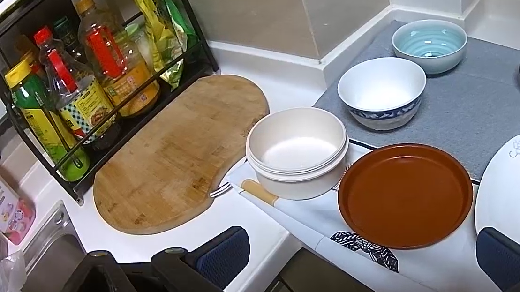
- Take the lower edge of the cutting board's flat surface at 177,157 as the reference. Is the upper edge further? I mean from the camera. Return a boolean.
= True
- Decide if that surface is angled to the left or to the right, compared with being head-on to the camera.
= Left.
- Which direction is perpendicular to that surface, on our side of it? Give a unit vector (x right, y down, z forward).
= x=-0.36, y=-0.67, z=-0.65
